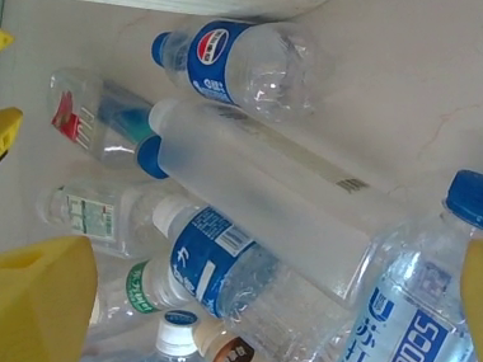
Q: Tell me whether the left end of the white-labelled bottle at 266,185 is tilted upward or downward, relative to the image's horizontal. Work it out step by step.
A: Ends: left 153,109; right 386,265
Result: Up
